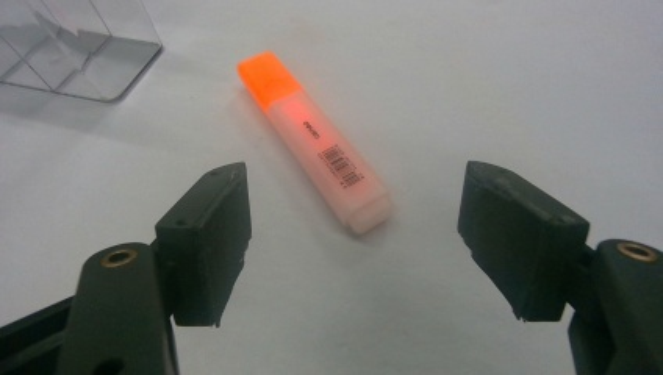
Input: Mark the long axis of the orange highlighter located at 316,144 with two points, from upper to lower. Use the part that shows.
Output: 250,55 and 378,226
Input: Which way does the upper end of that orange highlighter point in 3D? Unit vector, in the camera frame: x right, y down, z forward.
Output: [-0.52, -0.72, 0.46]
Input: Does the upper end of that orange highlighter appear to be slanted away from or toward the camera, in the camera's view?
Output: Away
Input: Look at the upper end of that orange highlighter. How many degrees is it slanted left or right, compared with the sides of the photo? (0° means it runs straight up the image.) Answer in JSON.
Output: {"direction": "left", "degrees": 37}
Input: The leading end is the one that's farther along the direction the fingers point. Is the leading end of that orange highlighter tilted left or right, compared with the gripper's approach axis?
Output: Left
